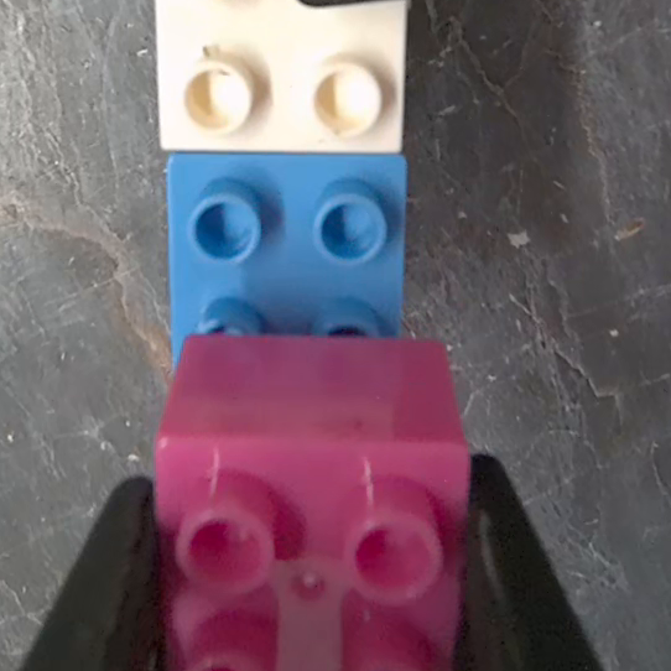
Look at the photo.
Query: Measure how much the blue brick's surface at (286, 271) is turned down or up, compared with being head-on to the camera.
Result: 16° down.
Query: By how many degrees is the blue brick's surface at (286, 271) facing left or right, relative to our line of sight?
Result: 4° left.
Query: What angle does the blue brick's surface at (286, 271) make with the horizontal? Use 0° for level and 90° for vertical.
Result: 10°.
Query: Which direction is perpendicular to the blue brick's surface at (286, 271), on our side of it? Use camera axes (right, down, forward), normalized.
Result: x=0.00, y=0.34, z=-0.94
